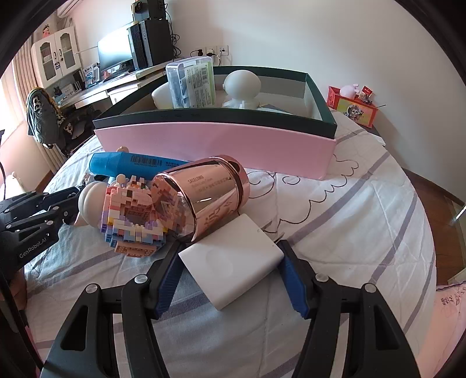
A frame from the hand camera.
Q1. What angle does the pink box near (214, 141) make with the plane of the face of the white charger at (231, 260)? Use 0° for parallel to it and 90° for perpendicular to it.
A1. 1°.

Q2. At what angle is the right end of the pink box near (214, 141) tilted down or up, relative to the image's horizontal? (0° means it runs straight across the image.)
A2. 6° down.

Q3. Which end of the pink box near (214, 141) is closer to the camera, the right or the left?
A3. The right end.

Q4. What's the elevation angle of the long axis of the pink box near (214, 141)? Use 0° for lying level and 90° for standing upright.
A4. 2°.

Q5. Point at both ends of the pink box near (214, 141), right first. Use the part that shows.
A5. (332, 164) and (94, 137)

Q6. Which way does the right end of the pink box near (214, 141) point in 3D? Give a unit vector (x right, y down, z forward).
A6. x=0.97, y=0.19, z=-0.18

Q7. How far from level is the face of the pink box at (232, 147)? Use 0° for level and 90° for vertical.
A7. 88°.

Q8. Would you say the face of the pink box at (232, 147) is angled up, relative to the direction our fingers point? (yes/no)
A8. No.

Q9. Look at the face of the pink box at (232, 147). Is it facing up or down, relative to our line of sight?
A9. Down.

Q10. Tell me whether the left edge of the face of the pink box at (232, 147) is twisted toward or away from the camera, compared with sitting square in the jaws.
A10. Away from the camera.

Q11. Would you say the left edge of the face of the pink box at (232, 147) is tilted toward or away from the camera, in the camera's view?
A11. Away from the camera.

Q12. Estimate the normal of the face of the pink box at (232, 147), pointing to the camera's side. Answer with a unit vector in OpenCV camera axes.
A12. x=-0.25, y=0.71, z=-0.65

